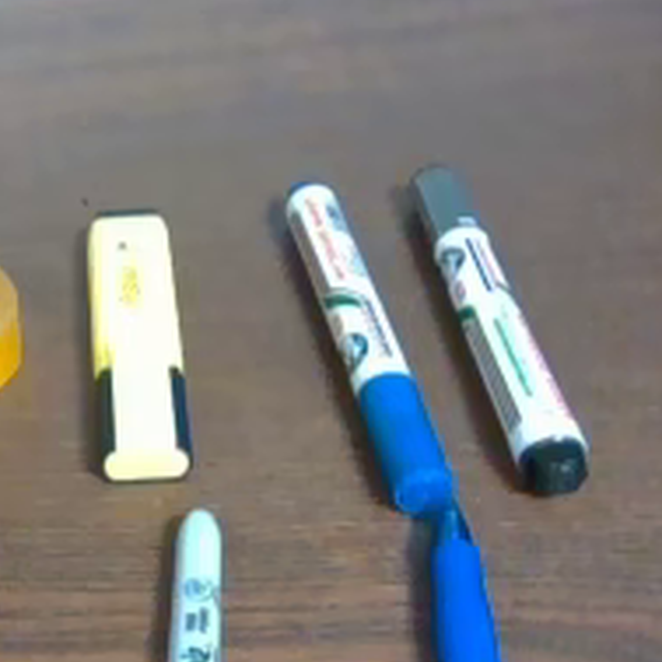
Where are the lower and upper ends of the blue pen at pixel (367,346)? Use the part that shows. (433,510) and (301,184)
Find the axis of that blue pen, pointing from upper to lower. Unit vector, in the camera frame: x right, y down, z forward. [0.24, 0.64, -0.73]
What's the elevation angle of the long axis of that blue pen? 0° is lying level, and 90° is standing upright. 2 degrees.
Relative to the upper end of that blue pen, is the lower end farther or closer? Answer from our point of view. Closer.
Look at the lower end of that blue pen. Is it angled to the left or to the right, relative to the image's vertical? To the right.
